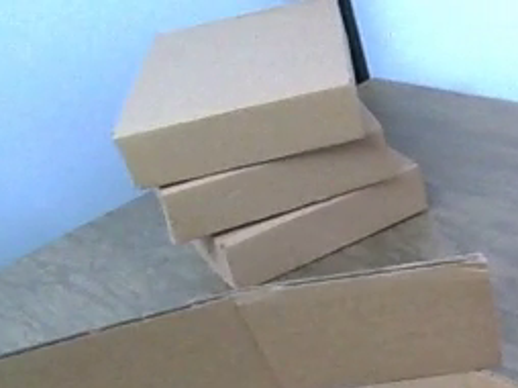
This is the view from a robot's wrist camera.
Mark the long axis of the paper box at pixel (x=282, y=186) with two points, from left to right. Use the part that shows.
(x=163, y=219) and (x=397, y=154)
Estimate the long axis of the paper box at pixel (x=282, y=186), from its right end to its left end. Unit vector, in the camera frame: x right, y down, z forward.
[-0.95, 0.30, -0.01]
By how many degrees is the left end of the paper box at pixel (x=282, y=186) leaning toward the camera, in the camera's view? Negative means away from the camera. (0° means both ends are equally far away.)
2
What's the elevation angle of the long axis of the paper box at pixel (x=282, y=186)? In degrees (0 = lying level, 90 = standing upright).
2 degrees
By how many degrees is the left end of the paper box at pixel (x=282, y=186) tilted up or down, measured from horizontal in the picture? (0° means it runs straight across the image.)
16 degrees down
